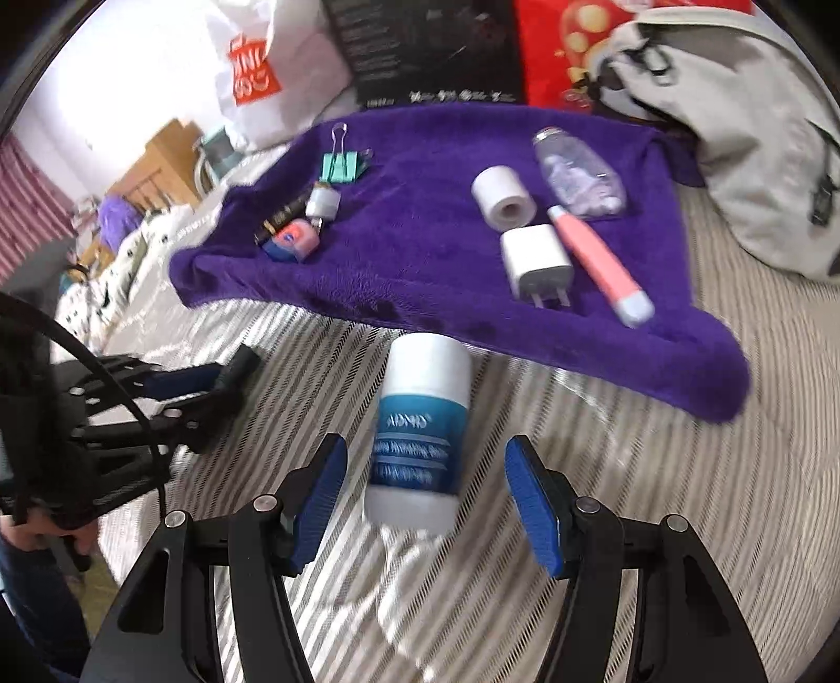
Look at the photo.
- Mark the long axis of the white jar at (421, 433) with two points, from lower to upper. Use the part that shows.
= (411, 531) and (431, 333)
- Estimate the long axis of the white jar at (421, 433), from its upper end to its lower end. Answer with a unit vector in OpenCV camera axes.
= (-0.10, 0.90, -0.41)
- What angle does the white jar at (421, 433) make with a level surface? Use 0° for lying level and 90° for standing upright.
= 3°
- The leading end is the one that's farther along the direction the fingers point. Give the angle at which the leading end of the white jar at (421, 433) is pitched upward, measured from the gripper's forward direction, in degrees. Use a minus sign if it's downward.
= 53
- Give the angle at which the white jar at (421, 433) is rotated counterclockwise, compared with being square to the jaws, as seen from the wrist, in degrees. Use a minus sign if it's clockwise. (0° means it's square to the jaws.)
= -6
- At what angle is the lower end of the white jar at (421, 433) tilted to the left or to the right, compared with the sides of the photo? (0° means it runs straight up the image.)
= 6° to the left
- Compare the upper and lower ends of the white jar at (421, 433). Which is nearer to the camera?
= the lower end
